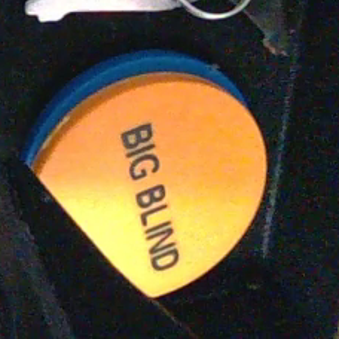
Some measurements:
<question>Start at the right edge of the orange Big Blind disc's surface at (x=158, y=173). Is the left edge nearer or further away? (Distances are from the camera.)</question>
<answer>Nearer</answer>
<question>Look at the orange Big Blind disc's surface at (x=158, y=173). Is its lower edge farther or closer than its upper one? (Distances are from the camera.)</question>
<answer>Farther</answer>
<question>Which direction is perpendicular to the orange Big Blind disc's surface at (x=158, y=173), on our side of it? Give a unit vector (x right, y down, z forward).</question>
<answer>[0.51, 0.50, -0.70]</answer>
